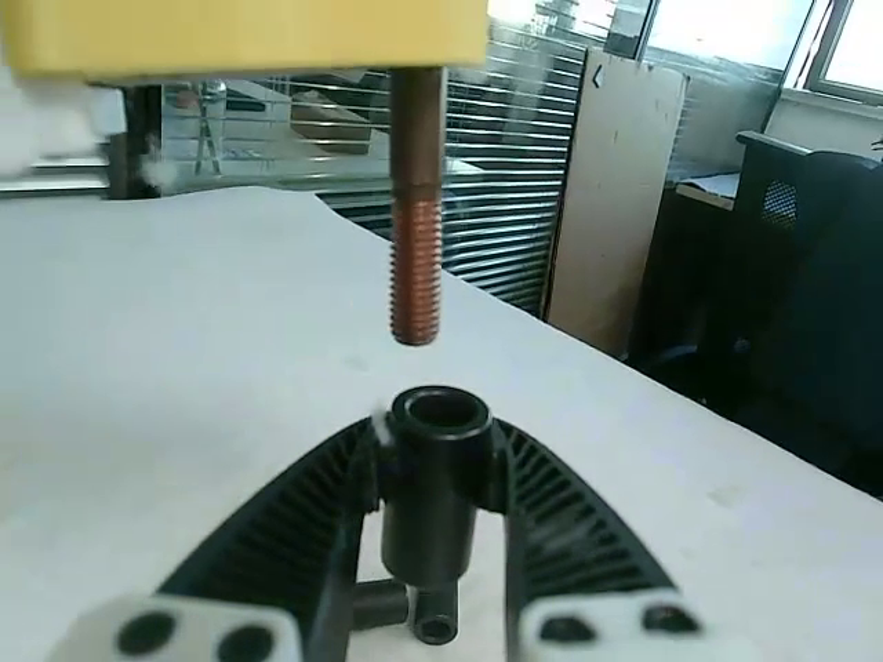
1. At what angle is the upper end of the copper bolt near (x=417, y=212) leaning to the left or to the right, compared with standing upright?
9 degrees to the left
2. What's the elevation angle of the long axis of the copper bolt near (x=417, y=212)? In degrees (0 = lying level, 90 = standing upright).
76 degrees
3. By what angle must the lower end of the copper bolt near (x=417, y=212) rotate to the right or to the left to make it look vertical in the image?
0 degrees
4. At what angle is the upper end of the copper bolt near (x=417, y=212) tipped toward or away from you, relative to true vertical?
11 degrees away from me
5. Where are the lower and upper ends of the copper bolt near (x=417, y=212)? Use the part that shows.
(x=417, y=344) and (x=417, y=67)
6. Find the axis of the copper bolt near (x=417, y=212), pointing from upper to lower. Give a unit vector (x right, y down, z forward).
(-0.01, 0.96, 0.26)
